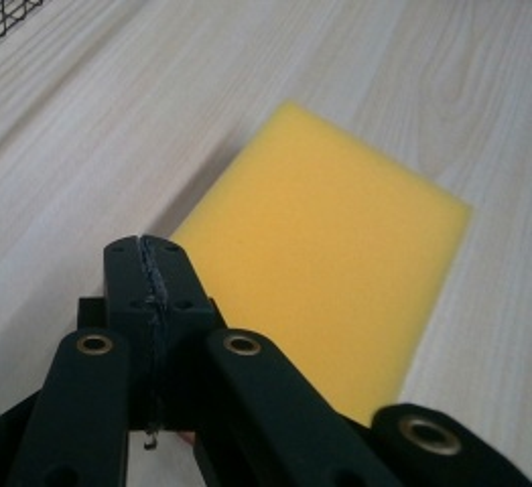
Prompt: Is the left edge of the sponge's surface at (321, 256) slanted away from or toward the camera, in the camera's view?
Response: toward the camera

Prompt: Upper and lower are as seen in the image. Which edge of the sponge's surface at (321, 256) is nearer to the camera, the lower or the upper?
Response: the lower edge

